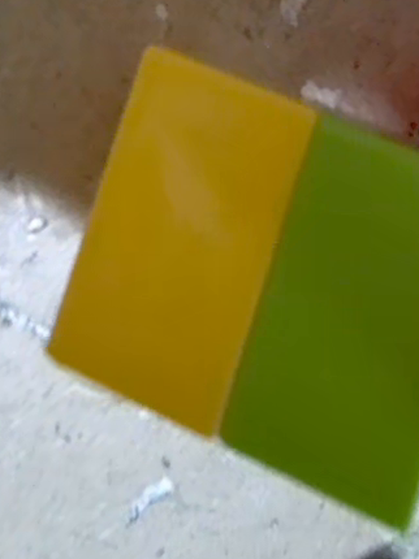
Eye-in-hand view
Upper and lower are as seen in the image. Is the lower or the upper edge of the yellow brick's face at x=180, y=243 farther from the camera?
lower
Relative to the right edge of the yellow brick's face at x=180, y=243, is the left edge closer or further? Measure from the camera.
further
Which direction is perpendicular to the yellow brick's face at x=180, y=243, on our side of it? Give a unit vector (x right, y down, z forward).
[-0.18, 0.20, -0.96]
